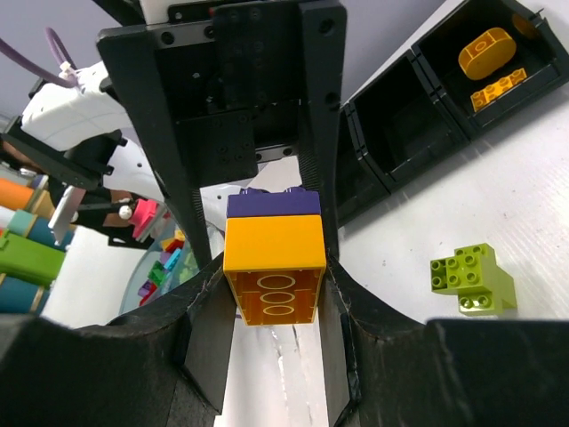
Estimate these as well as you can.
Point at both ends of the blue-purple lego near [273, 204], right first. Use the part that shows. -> [320, 203] and [226, 206]
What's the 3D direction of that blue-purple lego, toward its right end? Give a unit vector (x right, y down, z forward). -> (1.00, -0.04, 0.05)
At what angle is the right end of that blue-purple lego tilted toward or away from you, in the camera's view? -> 1° away from me
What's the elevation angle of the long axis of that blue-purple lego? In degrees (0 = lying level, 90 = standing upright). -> 50°
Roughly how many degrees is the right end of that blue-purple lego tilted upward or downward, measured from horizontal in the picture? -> 2° upward
